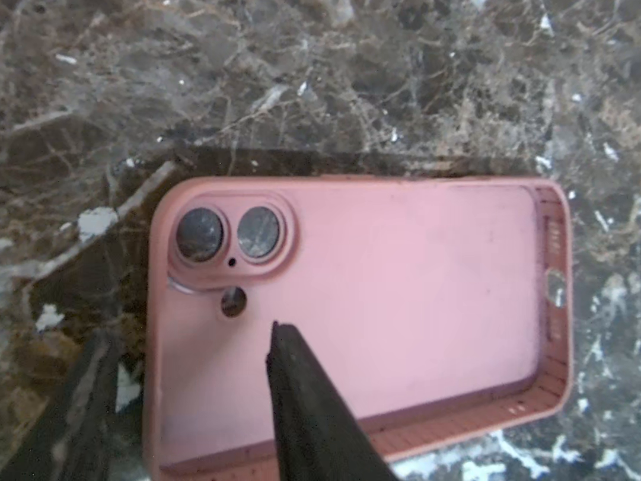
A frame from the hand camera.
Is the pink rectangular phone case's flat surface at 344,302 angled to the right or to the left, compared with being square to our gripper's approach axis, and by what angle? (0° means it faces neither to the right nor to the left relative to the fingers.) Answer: right by 19 degrees
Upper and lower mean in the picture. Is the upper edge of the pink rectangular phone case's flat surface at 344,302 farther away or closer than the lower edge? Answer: closer
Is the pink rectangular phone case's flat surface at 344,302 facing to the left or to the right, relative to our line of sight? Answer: right
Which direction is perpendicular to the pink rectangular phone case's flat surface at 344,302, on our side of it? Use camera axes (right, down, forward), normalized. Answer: (0.57, 0.20, -0.79)
